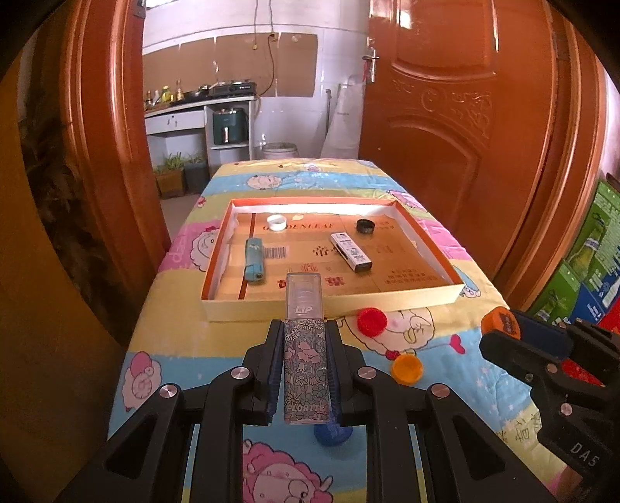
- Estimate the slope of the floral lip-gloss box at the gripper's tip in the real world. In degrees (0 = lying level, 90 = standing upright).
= 10°.
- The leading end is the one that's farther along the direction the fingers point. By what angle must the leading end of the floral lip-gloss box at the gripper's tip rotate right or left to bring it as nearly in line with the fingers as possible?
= 0°.
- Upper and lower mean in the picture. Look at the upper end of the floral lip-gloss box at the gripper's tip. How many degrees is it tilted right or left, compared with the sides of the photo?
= 0°.
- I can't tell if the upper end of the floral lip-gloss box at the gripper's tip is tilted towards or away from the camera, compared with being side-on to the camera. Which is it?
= Away.
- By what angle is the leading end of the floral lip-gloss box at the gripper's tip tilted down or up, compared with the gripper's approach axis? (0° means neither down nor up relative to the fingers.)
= 35° up.
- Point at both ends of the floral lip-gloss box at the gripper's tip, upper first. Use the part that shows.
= (x=305, y=273) and (x=305, y=423)
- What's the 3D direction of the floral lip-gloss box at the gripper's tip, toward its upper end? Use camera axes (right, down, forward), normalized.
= x=-0.01, y=-0.73, z=0.68
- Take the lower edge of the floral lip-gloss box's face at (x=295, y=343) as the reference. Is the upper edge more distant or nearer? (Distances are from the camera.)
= More distant.
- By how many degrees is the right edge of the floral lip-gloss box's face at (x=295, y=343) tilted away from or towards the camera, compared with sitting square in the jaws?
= 1° away.
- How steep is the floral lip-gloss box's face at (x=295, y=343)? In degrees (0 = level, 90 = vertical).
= 9°.
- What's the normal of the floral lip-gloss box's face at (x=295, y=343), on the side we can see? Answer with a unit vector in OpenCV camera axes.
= x=0.04, y=-0.69, z=-0.72
